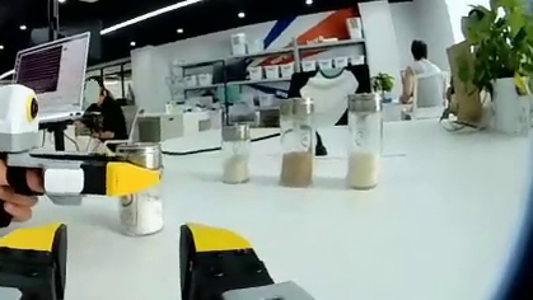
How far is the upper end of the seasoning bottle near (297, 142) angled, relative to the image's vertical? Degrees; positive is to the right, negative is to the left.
-1
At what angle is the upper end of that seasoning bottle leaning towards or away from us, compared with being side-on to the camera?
towards by 8°
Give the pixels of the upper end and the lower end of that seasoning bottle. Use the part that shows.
(295, 98) and (297, 186)
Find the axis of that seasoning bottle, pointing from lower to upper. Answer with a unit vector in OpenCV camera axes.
x=-0.04, y=-0.99, z=-0.15
